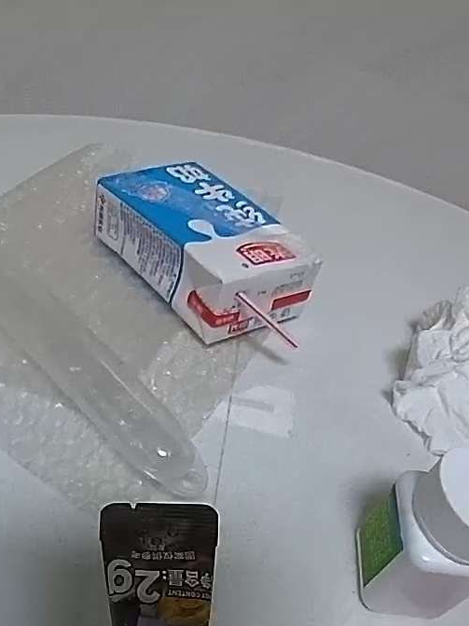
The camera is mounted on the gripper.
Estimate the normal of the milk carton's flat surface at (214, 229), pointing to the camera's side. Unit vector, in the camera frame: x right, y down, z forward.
x=0.22, y=-0.74, z=-0.64
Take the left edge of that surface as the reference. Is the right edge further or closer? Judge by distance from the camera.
further
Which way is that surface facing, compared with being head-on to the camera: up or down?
up
